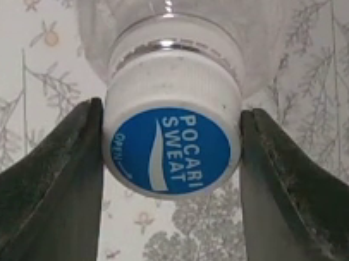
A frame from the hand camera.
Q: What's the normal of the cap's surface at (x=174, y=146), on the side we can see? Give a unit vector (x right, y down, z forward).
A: x=0.01, y=0.56, z=-0.83
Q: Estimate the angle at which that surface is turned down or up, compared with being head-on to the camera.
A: 35° down
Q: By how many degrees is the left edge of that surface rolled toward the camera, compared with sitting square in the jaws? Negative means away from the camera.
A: 1
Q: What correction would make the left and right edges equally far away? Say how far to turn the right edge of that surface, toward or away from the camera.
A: 0°
